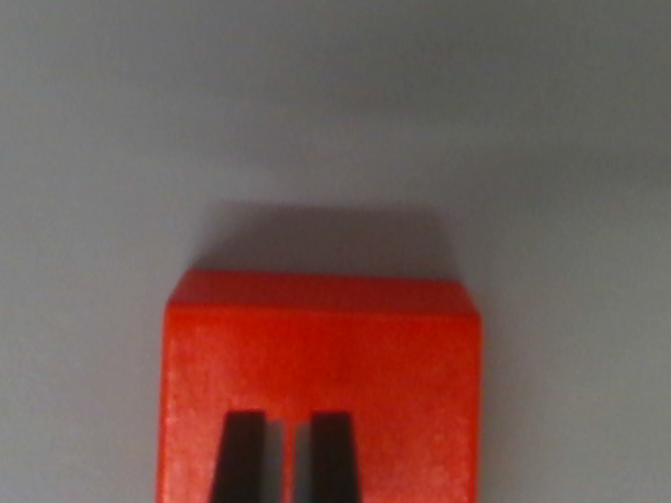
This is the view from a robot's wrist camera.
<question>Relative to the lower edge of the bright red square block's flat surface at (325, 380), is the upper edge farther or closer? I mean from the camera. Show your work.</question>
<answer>Normal (right, down, forward): (0.02, 0.16, -0.99)
Result: closer</answer>
